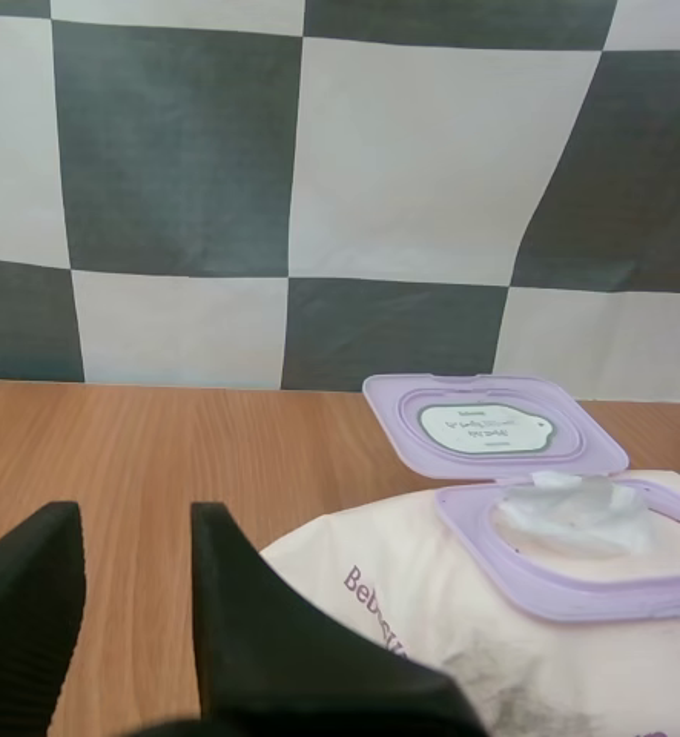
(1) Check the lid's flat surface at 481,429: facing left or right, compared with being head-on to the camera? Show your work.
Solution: Normal (right, down, forward): [0.27, -0.79, -0.56]
Result: Right.
